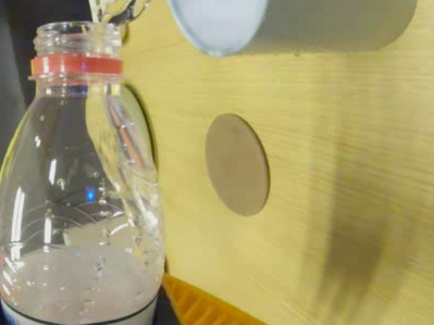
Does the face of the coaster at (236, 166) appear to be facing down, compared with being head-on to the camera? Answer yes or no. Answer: Yes
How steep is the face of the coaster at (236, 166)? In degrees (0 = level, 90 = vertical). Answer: 1°
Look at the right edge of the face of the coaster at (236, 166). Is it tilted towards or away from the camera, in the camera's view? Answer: Towards the camera
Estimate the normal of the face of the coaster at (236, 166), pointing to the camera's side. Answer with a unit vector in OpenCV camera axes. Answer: [-0.85, 0.22, -0.48]
